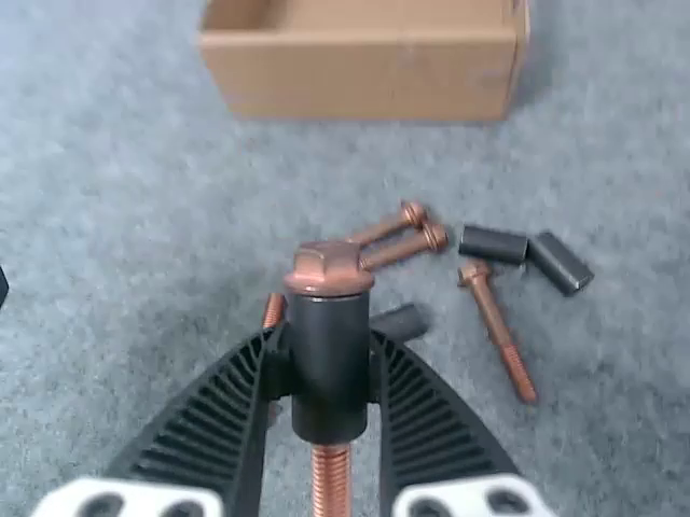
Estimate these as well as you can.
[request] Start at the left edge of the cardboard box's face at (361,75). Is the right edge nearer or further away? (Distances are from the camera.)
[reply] nearer
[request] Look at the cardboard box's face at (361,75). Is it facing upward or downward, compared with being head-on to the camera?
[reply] down
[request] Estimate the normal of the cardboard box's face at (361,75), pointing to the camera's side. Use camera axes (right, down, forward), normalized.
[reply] x=-0.17, y=0.91, z=-0.38
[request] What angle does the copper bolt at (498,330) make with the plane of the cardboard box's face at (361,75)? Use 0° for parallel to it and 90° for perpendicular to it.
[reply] 63 degrees
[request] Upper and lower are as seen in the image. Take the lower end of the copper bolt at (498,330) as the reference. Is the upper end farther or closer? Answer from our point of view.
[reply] farther
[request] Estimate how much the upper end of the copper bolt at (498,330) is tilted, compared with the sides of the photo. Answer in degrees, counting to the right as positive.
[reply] -25
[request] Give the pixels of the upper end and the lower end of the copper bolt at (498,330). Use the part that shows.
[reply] (467,263) and (532,403)
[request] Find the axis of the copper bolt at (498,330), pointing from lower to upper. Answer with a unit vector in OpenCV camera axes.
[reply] x=-0.30, y=-0.87, z=0.40
